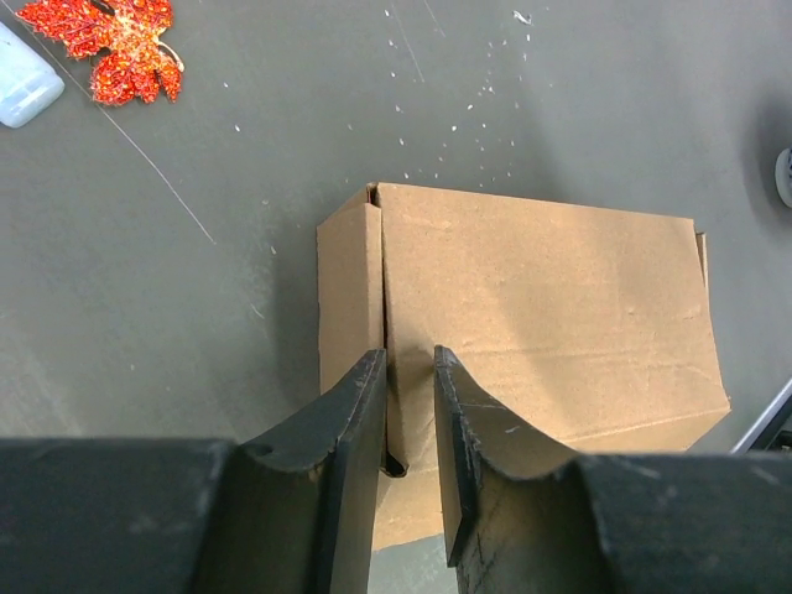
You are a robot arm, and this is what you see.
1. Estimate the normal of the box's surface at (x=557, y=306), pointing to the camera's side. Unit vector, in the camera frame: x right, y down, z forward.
(0.44, -0.18, -0.88)
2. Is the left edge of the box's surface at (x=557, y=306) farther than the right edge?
no
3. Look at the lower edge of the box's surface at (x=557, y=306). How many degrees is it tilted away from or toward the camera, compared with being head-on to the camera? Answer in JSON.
{"direction": "toward", "degrees": 13}
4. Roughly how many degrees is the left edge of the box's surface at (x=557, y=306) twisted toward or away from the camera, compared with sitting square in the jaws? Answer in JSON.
{"direction": "toward", "degrees": 28}
